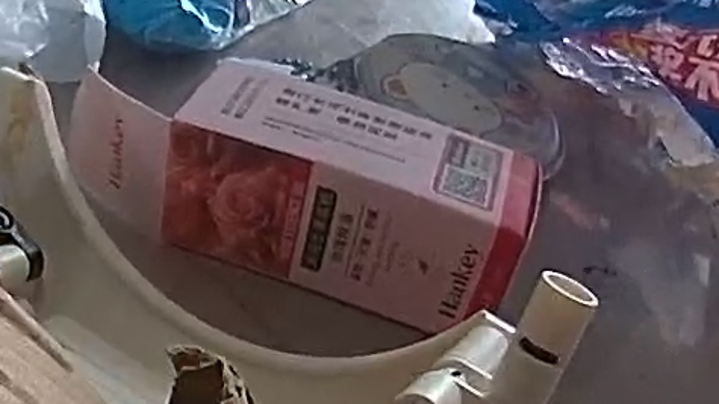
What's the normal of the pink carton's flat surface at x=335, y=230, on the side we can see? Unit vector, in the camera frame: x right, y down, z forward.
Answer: [-0.21, 0.49, -0.85]
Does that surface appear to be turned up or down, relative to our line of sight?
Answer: down
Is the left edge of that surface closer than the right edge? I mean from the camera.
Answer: nope
